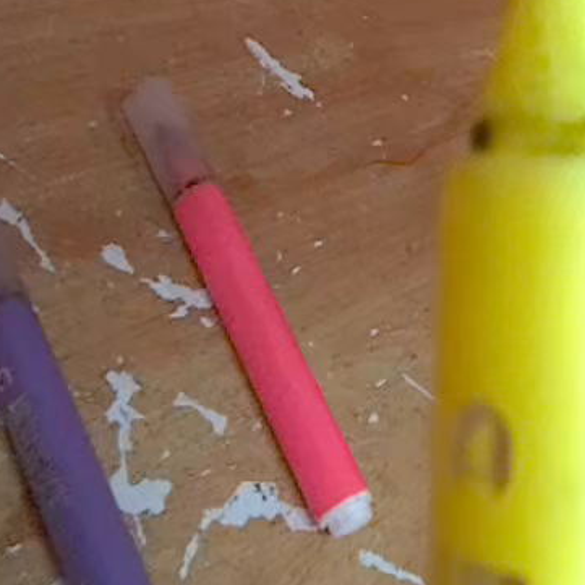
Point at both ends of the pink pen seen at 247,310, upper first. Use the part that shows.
138,84 and 354,533
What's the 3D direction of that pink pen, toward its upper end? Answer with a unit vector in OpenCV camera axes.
(-0.44, -0.82, 0.36)
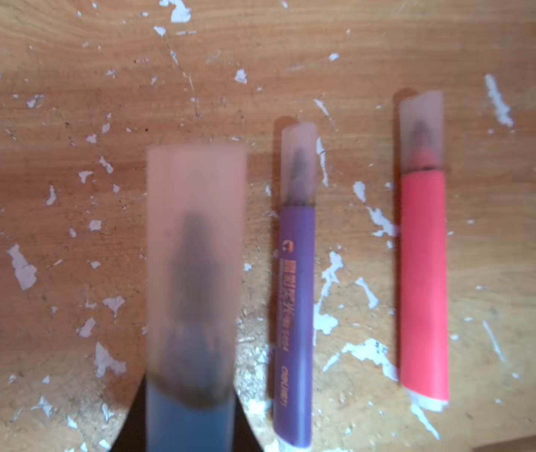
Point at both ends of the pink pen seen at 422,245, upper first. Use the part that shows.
418,94 and 426,409
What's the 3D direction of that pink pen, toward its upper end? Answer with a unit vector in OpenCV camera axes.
(0.03, -1.00, 0.07)
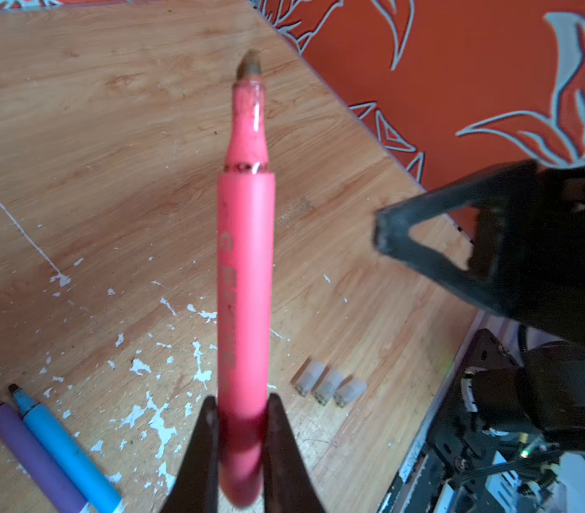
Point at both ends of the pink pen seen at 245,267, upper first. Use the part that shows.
249,50 and 240,506
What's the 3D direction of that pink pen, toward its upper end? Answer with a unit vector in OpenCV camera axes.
(0.05, -0.98, -0.20)
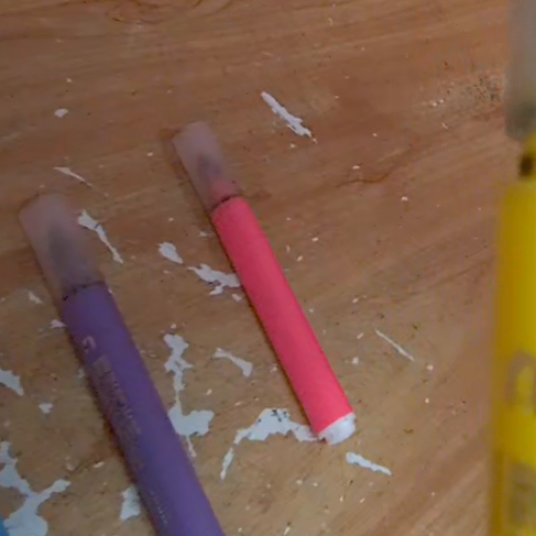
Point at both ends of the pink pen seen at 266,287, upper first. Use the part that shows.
185,126 and 343,440
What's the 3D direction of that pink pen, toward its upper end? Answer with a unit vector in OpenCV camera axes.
(-0.43, -0.83, 0.34)
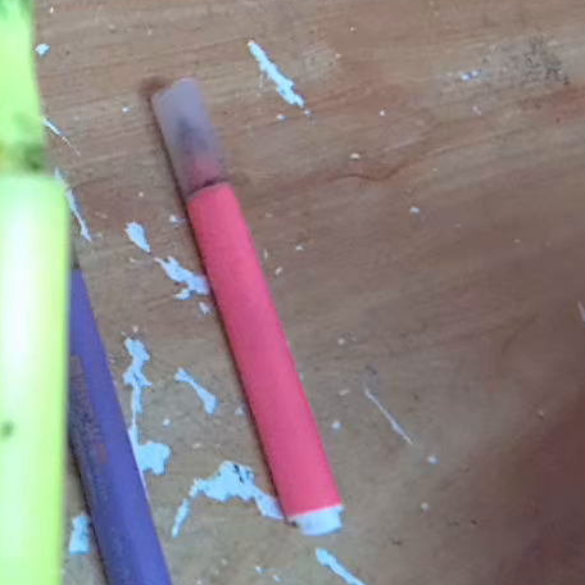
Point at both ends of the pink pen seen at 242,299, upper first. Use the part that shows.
169,84 and 322,534
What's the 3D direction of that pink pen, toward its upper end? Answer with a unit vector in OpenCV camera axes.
(-0.32, -0.93, 0.16)
